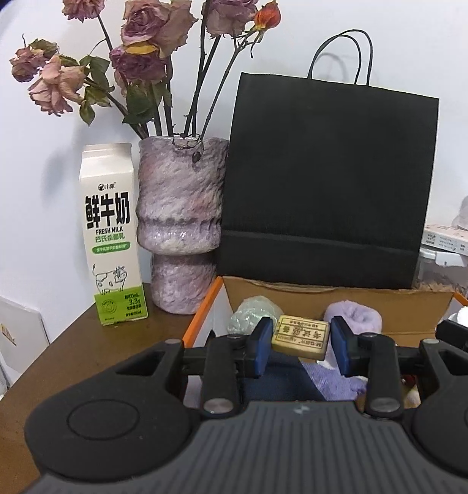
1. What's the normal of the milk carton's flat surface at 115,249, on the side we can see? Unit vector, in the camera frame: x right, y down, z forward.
x=0.42, y=0.27, z=-0.87
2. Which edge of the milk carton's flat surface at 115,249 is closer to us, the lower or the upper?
the upper edge
